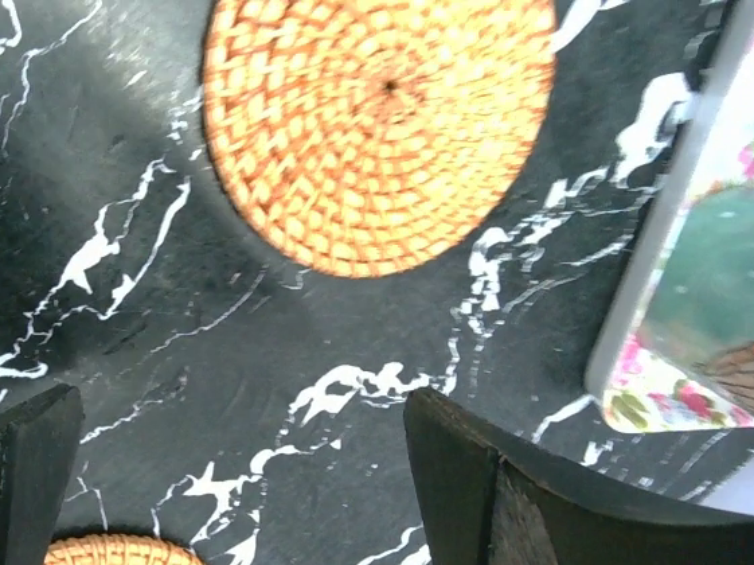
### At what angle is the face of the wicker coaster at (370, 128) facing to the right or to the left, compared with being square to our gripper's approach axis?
right by 22 degrees

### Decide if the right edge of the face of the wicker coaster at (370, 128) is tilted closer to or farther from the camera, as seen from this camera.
farther

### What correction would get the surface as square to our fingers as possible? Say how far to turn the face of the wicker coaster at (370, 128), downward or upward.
turn it down by 26 degrees

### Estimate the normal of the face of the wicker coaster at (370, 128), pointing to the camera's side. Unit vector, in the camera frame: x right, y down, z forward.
(0.50, 0.32, -0.80)

